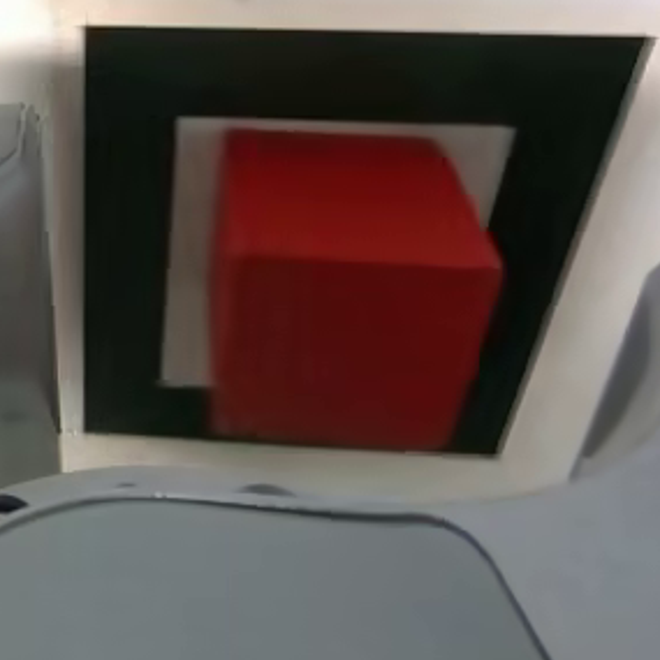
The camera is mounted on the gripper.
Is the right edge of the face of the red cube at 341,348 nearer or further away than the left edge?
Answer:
further away
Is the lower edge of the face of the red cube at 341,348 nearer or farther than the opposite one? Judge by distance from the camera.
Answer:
farther
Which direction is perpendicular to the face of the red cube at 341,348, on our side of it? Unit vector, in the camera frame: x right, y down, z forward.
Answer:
[0.13, 0.63, -0.77]
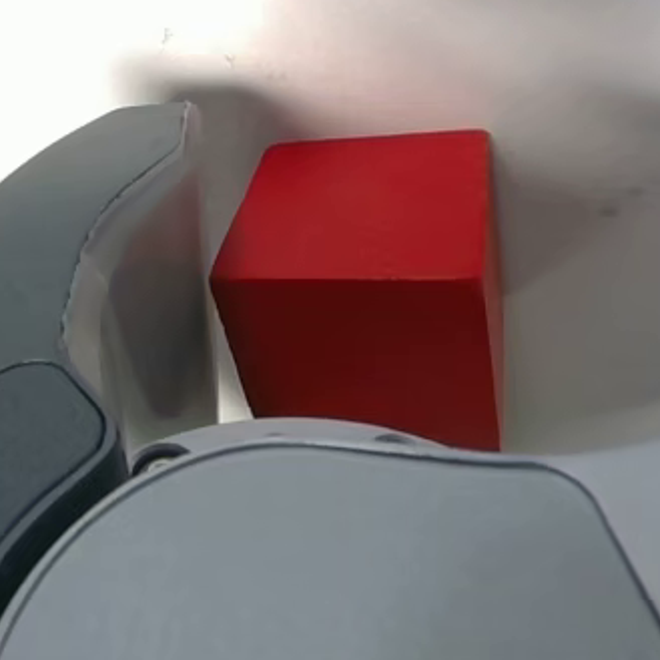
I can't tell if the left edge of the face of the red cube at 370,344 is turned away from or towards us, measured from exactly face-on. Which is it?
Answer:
away
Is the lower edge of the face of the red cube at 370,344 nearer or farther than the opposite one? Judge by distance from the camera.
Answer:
farther
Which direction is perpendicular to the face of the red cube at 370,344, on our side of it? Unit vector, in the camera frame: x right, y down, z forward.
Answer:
[-0.14, 0.69, -0.71]
